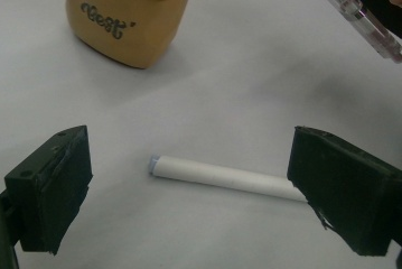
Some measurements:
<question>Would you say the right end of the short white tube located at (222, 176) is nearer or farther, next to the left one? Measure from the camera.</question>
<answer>farther</answer>
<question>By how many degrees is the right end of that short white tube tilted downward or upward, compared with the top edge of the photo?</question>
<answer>10° down</answer>
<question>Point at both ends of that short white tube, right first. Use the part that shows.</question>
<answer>(307, 192) and (149, 163)</answer>
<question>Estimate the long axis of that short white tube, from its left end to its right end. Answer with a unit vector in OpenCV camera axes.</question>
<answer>[0.92, 0.20, 0.34]</answer>
